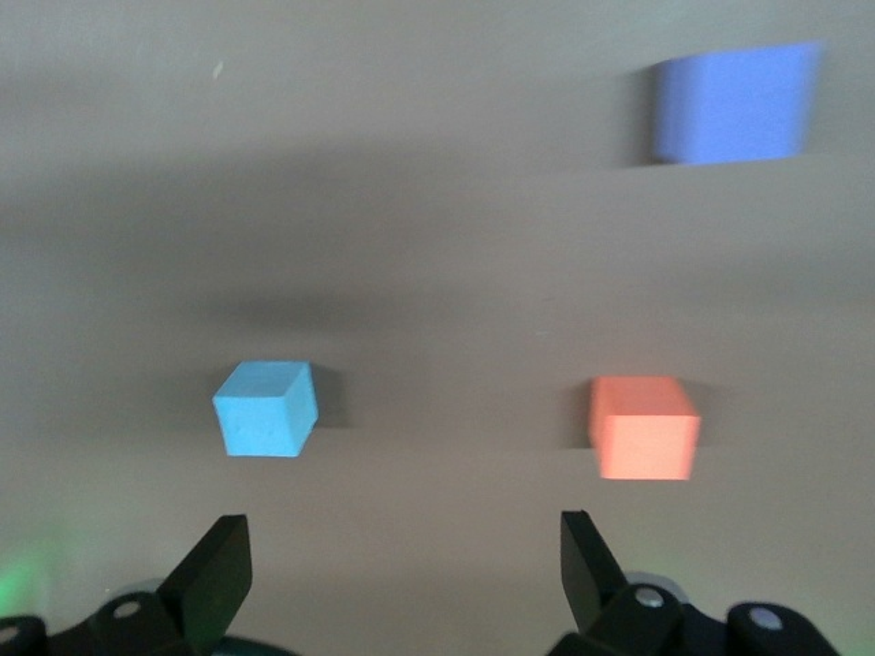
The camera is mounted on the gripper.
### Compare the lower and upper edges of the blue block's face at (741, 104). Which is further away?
The lower edge.

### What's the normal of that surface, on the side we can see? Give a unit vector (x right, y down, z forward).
x=-0.13, y=0.50, z=-0.86

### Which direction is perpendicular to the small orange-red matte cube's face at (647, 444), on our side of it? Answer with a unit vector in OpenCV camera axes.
x=-0.17, y=0.32, z=-0.93

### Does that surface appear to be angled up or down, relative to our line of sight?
Down.

